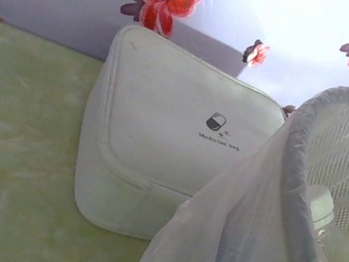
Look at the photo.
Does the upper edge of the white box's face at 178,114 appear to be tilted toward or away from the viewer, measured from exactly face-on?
Away from the viewer.

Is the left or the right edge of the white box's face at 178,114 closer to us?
The left edge.

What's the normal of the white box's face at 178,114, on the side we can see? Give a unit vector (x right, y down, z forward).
(0.47, -0.61, -0.64)

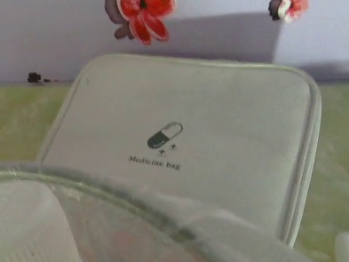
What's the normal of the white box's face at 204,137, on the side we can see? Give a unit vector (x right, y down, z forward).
(-0.07, -0.58, -0.81)

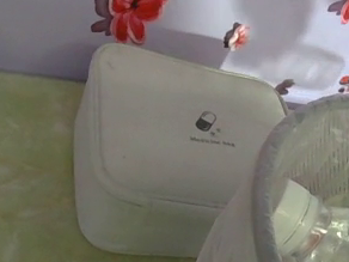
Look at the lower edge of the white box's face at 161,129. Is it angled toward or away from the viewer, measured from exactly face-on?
Toward the viewer.

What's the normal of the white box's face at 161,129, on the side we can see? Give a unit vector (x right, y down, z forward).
(0.35, -0.67, -0.65)

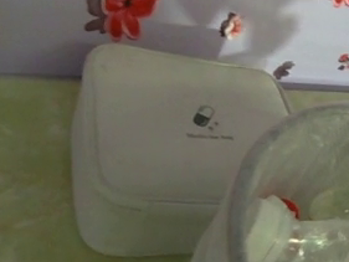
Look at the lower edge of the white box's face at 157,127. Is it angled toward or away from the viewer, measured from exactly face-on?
Toward the viewer.

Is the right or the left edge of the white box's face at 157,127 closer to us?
The left edge.

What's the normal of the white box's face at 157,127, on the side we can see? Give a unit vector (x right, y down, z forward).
(0.29, -0.65, -0.70)

